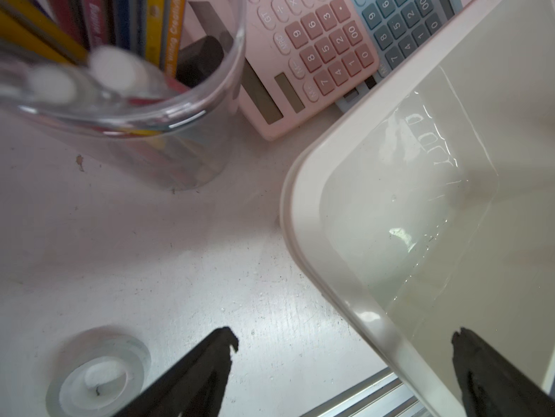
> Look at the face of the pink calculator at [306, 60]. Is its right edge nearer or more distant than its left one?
More distant
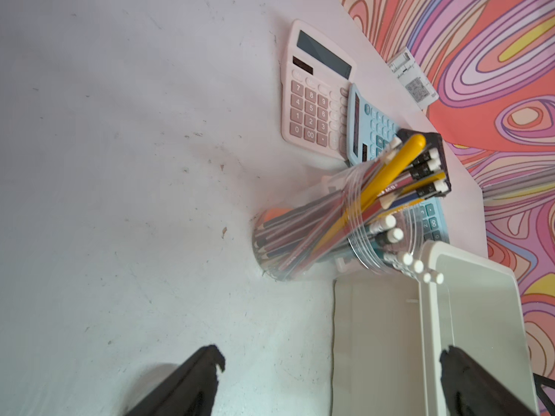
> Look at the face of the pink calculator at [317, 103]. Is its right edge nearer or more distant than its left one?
More distant
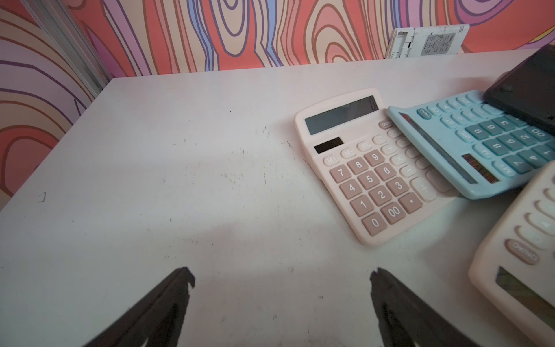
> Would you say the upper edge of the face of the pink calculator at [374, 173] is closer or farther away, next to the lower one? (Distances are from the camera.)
Farther away
